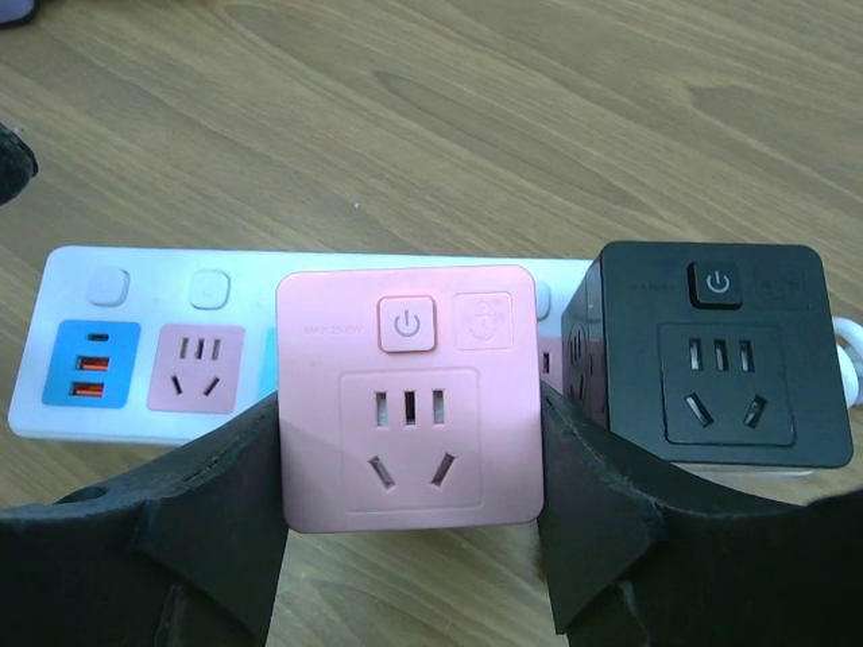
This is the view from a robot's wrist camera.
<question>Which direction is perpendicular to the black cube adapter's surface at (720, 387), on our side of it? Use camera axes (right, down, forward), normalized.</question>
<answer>[-0.06, -0.29, -0.96]</answer>
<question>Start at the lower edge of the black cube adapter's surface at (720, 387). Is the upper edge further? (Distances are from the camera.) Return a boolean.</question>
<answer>true</answer>
